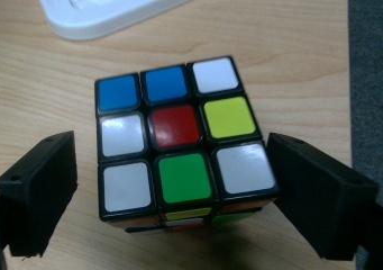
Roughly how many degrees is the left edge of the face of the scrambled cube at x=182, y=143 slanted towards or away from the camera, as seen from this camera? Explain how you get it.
Normal (right, down, forward): [0.11, -0.43, -0.90]
Result: 5° towards
